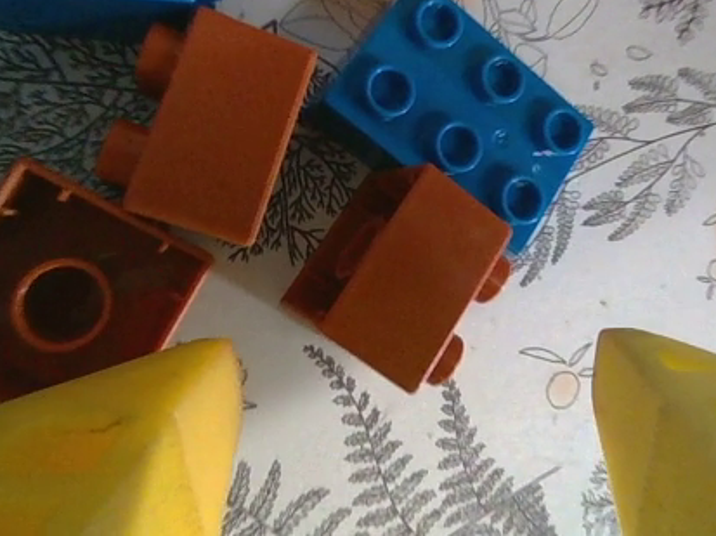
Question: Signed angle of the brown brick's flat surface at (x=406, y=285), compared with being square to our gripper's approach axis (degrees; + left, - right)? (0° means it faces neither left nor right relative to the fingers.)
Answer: -25

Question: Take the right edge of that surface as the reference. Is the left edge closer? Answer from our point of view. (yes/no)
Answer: yes

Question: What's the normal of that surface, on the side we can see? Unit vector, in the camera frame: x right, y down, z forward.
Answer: x=0.28, y=0.07, z=-0.96

